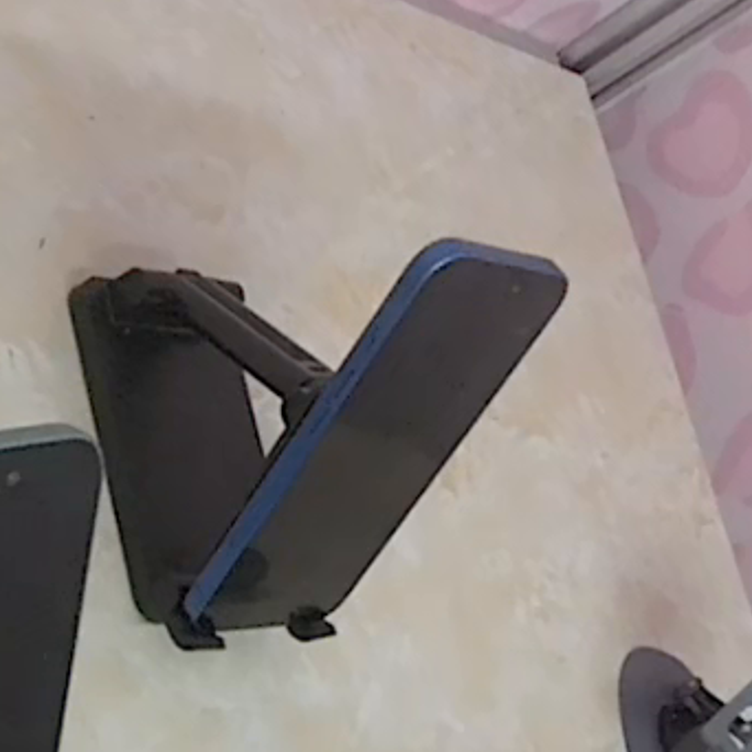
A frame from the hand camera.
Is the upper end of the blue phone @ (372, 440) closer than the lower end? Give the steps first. Ends: upper (517, 232); lower (226, 648)
Axis, lower to upper (right, down, forward): (0.54, -0.74, -0.41)
Result: yes
